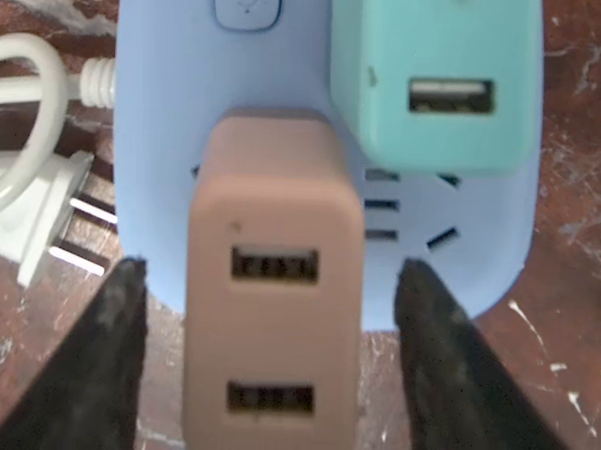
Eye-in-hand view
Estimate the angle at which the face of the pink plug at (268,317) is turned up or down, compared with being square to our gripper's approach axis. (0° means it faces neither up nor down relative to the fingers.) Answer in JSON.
{"direction": "up", "degrees": 27}
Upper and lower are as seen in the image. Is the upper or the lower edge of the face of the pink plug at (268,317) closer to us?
Upper
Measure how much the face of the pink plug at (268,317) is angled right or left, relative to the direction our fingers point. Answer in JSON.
{"direction": "left", "degrees": 2}
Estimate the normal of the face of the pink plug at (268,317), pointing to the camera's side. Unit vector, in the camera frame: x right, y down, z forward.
[0.05, 0.39, -0.92]
